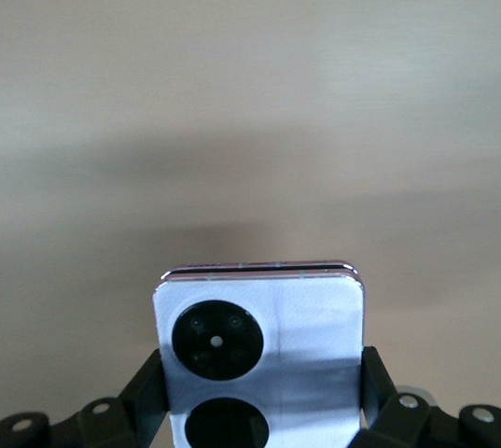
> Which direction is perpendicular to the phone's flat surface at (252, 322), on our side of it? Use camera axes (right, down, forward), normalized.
[-0.04, 0.18, -0.98]
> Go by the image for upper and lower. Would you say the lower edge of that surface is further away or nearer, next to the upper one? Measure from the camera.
further away
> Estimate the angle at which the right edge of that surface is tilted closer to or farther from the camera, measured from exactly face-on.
closer to the camera by 2°
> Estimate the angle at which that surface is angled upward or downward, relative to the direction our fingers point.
downward by 4°
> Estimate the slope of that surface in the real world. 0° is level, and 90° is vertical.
7°
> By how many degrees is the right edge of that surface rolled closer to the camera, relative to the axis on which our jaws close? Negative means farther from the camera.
-3
